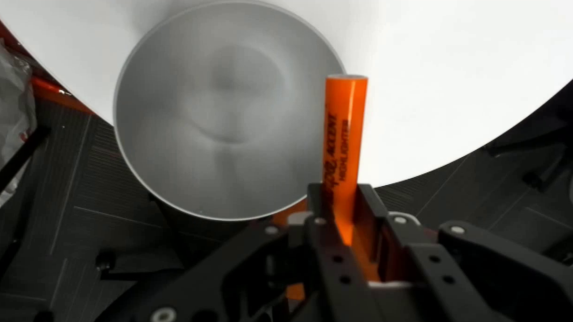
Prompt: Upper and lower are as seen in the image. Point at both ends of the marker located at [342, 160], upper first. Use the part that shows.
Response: [345, 74] and [338, 244]

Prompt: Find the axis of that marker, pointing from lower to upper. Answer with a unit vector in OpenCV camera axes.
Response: (-0.02, -0.94, -0.34)

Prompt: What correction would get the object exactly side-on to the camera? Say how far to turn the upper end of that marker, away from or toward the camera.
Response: Turn it 21 degrees away from the camera

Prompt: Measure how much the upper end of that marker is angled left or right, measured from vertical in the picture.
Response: 2 degrees right

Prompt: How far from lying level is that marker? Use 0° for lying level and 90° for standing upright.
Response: 13 degrees

